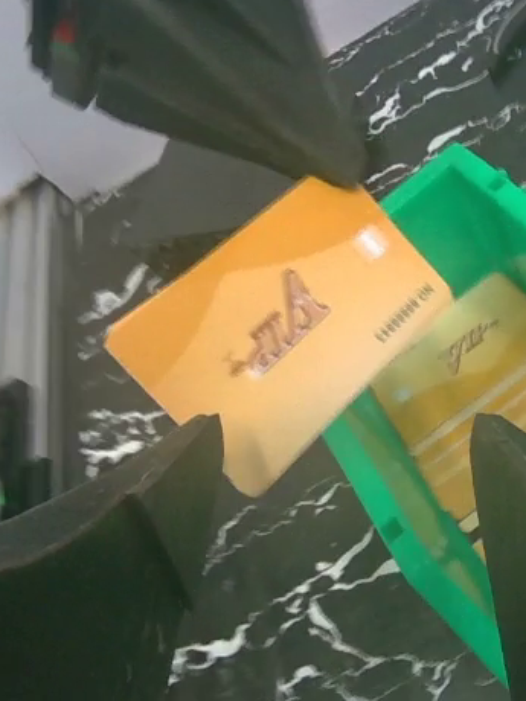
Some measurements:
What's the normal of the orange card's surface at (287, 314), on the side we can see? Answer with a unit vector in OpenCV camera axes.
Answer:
[0.21, -0.25, -0.95]
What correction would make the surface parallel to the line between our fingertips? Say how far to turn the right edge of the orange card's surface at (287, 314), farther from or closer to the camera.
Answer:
Turn it closer to the camera by 19 degrees.
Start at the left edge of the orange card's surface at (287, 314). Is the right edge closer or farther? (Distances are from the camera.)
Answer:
Farther.
